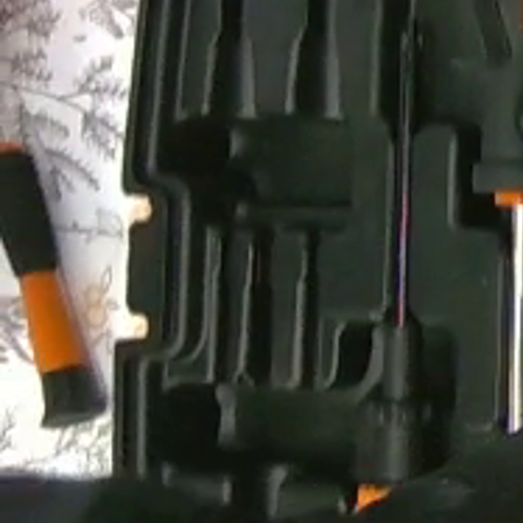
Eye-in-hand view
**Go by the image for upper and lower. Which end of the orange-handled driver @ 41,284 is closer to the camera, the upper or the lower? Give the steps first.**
Ends: upper 5,143; lower 77,423
Axis, lower to upper (right, down, forward): [-0.25, -0.93, 0.26]
Result: The lower end

